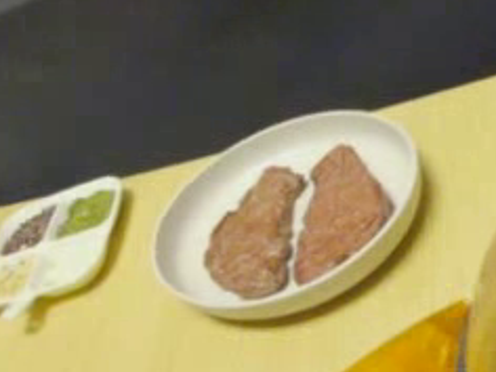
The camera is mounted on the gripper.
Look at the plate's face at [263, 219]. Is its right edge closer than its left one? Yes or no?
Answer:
yes
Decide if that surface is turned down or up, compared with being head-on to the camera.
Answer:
up
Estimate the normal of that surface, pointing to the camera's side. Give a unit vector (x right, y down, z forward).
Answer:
[-0.50, -0.71, -0.49]
